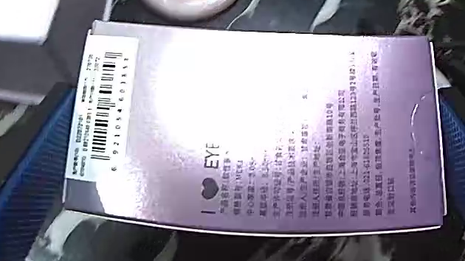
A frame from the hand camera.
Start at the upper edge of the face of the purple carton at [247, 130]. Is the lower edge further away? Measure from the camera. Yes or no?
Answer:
No.
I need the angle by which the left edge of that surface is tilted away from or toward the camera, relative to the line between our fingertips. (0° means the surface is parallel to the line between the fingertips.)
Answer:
Toward by 1 degree.
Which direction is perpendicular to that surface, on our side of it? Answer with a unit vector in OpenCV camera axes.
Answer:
[-0.01, -0.19, -0.98]
